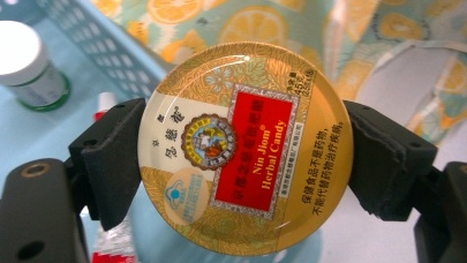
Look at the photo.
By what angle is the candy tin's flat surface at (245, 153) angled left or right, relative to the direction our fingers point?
3° left
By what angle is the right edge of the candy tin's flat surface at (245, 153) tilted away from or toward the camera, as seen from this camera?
3° away
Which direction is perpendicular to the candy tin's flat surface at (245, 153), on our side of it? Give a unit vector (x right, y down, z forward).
[0.00, -0.01, -1.00]
